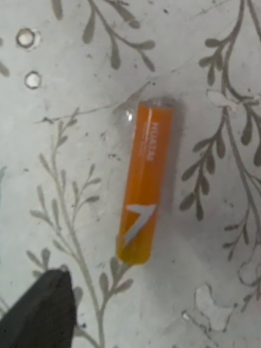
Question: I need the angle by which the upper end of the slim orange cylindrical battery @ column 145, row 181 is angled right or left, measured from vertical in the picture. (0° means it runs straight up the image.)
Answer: Right by 10 degrees.

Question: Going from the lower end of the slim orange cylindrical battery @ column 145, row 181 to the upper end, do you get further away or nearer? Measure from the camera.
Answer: Nearer.

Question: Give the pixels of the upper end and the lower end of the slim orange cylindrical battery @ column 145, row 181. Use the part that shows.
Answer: column 158, row 105 and column 130, row 264

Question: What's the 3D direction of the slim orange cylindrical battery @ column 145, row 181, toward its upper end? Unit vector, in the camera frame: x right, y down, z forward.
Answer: [0.15, -0.94, -0.30]

